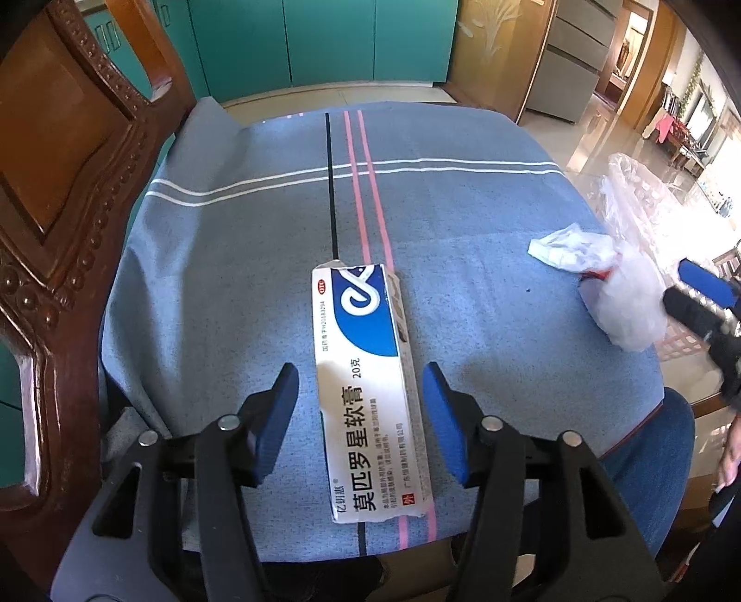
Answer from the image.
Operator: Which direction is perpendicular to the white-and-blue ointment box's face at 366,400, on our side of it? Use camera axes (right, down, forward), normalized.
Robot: x=-0.01, y=-0.45, z=-0.89
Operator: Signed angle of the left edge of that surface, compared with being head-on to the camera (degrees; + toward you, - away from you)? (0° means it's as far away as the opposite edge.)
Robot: -1
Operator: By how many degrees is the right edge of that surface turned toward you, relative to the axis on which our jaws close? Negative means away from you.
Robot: 3
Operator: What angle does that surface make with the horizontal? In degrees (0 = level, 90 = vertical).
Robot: 2°.
